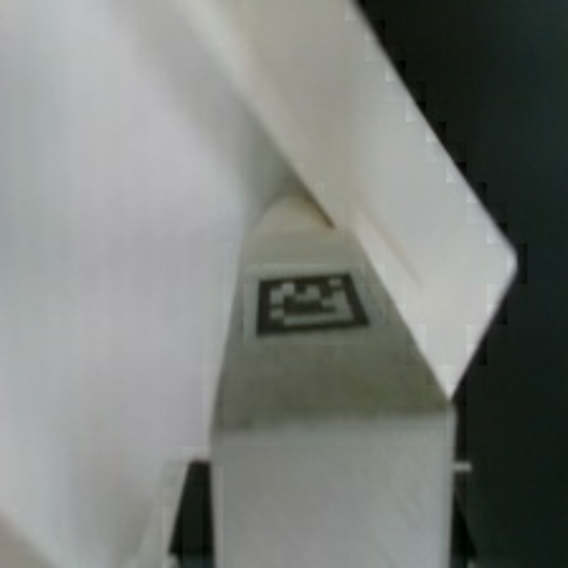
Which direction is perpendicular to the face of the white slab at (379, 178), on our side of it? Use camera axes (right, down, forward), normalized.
[0.02, 0.27, -0.96]
